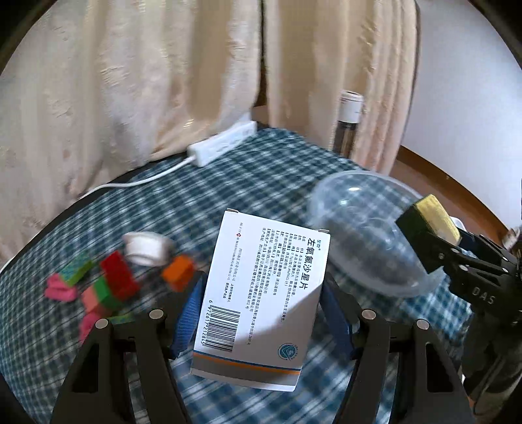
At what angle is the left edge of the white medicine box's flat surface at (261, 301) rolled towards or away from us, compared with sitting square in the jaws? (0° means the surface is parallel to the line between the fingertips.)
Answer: 2 degrees towards
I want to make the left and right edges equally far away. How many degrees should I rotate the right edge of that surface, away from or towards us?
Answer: turn it 3 degrees towards us
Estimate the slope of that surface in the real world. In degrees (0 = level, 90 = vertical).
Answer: 24 degrees
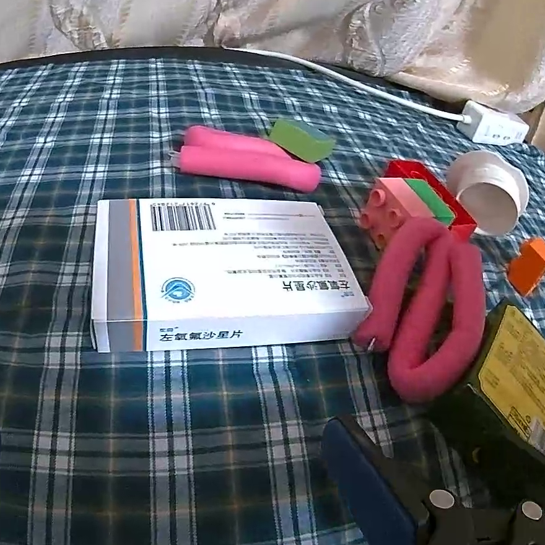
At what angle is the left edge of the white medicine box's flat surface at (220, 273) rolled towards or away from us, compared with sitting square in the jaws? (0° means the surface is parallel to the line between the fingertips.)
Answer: 1 degree towards
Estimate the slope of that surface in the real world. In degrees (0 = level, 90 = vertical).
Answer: 0 degrees
